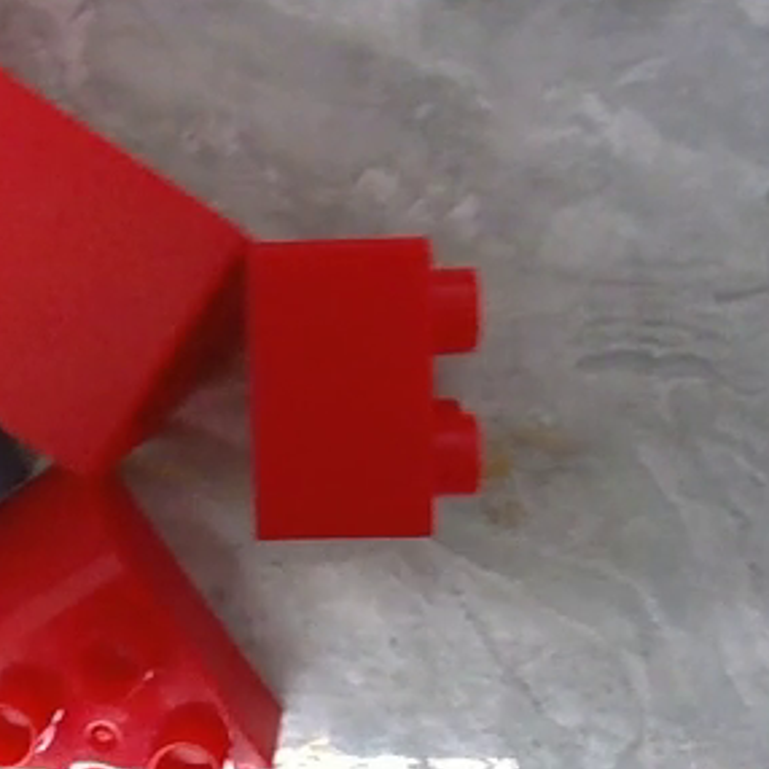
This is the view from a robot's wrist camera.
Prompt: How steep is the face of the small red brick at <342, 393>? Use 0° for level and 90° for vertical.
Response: 1 deg

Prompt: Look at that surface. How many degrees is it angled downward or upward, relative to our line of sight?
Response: 5 deg down

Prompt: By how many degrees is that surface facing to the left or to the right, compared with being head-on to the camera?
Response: 1 deg right

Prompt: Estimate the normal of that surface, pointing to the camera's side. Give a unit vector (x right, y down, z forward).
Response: (0.06, 0.09, -0.99)

